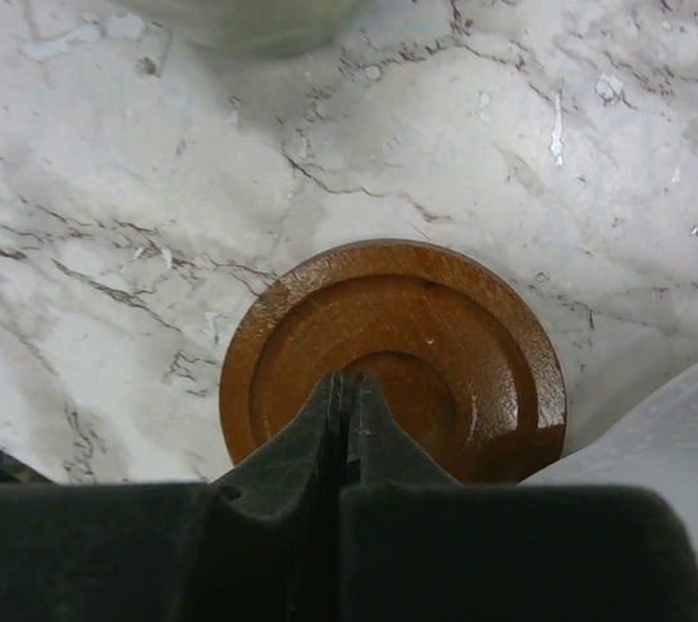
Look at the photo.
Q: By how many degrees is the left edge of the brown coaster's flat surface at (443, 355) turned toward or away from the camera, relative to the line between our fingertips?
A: 6 degrees away
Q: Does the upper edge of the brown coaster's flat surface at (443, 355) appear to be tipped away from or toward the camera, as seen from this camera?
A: Toward
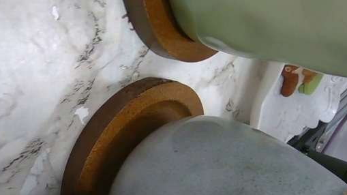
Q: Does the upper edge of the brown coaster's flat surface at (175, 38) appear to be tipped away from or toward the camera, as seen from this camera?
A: Toward
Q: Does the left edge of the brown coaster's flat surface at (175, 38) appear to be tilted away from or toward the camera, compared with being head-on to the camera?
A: Toward
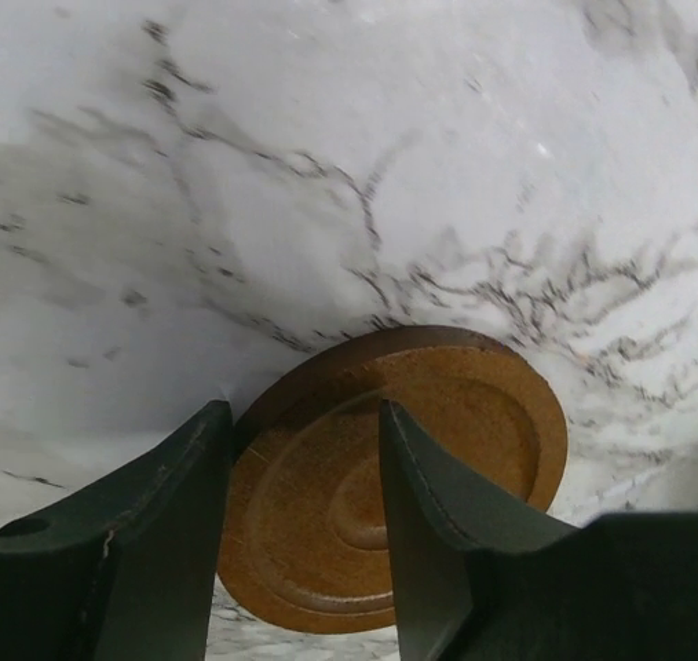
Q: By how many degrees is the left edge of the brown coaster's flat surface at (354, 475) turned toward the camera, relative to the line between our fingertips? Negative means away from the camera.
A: 17
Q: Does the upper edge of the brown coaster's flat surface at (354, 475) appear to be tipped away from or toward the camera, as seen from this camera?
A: Toward
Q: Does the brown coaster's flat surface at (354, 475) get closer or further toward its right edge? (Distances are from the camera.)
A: Further
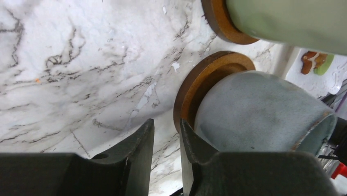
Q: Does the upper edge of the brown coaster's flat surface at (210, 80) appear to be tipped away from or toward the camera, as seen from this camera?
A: Toward
